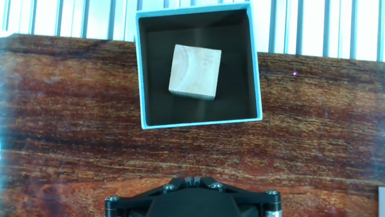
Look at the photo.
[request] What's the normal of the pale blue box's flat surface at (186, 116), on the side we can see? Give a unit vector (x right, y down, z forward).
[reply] x=-0.01, y=-0.05, z=-1.00
